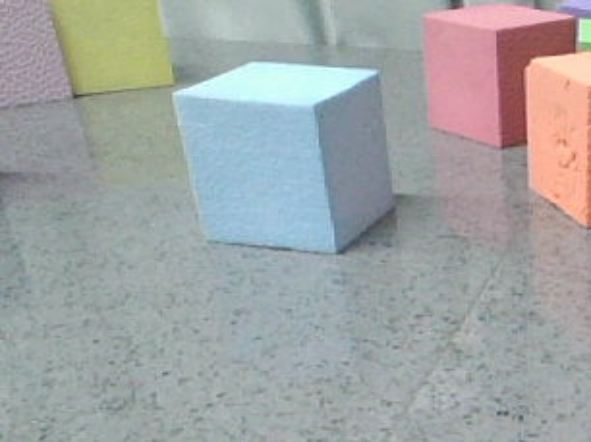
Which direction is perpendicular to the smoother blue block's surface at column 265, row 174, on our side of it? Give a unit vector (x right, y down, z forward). [-0.46, 0.34, -0.82]
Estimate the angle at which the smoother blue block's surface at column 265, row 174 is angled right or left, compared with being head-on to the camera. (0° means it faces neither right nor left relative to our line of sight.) 30° left
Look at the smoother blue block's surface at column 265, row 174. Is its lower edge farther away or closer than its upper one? farther away
